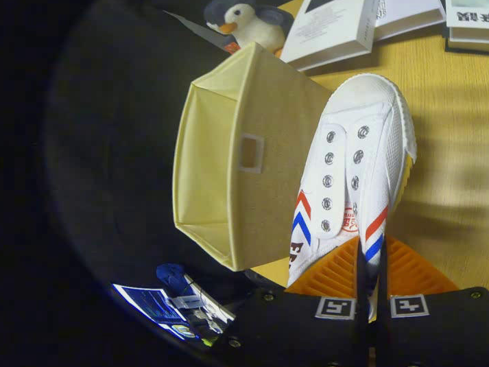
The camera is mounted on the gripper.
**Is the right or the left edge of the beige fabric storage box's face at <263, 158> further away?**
right

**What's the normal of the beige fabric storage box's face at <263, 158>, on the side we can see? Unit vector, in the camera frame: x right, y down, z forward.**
[0.60, 0.08, -0.80]

